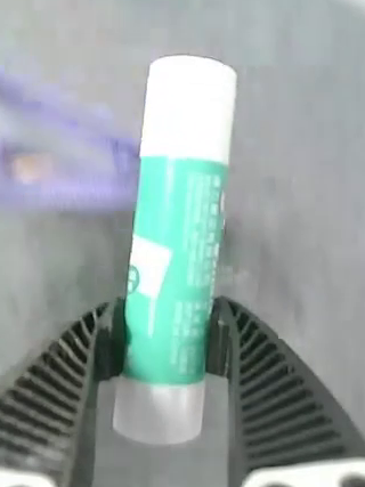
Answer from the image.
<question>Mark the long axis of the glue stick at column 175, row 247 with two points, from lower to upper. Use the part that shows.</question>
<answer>column 158, row 444 and column 192, row 56</answer>
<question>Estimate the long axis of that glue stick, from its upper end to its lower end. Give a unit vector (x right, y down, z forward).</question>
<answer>[-0.09, 1.00, 0.04]</answer>
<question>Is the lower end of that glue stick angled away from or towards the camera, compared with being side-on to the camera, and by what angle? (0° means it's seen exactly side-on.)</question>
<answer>3° away</answer>
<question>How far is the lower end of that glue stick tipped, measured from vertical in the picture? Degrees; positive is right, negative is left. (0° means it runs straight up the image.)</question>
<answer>-5</answer>
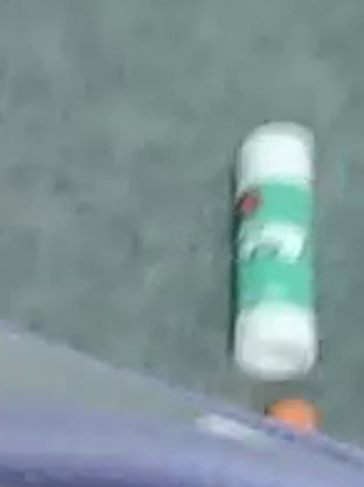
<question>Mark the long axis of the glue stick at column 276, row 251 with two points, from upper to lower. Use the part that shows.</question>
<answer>column 277, row 123 and column 274, row 379</answer>
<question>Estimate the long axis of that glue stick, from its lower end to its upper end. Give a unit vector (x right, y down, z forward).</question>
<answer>[0.04, -0.75, 0.66]</answer>
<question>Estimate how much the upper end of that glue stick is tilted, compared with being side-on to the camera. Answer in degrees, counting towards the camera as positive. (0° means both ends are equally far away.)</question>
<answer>-41</answer>
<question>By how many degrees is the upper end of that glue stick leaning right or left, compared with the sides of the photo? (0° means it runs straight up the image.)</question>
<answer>1° right</answer>
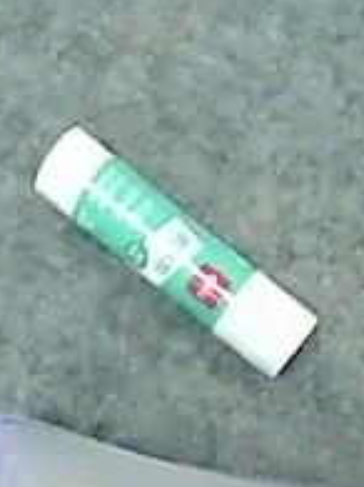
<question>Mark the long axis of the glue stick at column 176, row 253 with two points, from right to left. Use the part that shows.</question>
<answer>column 298, row 349 and column 48, row 152</answer>
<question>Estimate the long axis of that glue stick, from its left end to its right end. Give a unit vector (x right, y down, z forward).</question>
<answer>[0.79, 0.59, -0.16]</answer>
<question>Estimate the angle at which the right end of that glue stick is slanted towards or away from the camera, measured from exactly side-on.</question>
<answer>9° towards</answer>
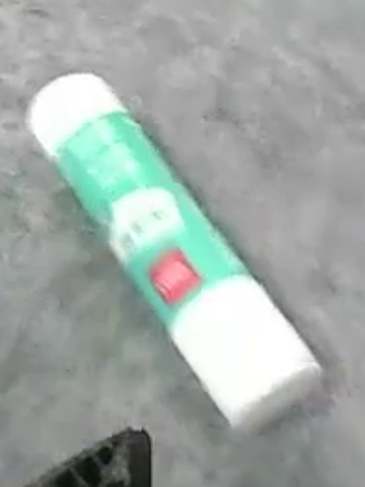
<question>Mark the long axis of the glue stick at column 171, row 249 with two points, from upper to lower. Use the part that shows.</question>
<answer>column 54, row 80 and column 283, row 411</answer>
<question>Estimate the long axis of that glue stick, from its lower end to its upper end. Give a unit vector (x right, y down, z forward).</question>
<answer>[-0.51, -0.73, 0.46]</answer>
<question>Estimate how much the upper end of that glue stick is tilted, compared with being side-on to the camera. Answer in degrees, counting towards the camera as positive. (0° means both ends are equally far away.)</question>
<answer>-29</answer>
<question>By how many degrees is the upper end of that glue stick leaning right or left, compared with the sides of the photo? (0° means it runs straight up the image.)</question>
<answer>35° left</answer>
